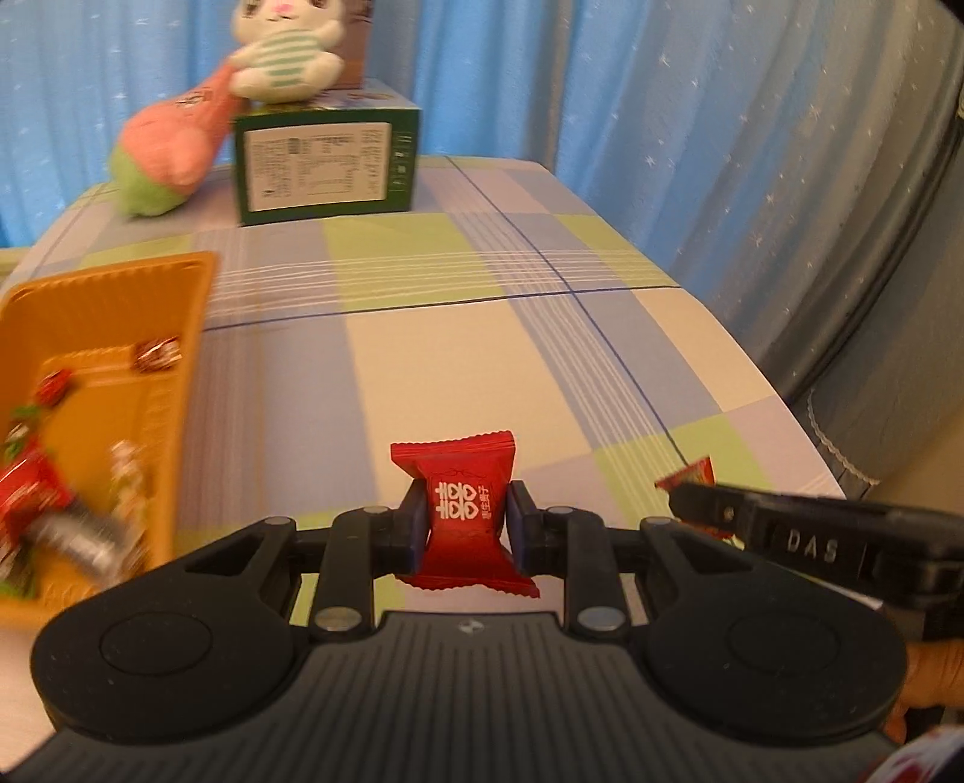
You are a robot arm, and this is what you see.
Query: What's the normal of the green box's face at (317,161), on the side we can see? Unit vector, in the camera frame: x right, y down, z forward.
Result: x=0.37, y=0.69, z=-0.62
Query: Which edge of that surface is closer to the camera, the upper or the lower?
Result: upper
